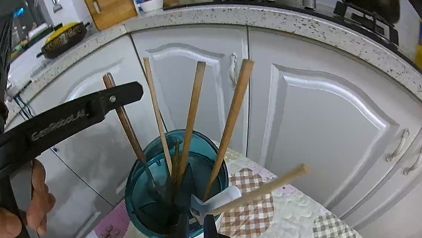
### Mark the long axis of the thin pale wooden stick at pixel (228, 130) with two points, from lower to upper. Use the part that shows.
(204, 201) and (249, 60)

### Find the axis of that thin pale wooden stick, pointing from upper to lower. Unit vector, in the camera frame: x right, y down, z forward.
(-0.21, 0.86, 0.47)

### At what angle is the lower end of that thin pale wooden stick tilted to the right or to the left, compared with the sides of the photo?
left by 18°

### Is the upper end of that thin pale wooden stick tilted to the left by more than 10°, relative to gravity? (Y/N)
N

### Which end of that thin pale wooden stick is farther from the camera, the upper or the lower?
lower

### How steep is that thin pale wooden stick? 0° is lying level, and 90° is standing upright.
69°

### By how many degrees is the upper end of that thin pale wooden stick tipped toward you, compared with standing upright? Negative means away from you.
-11

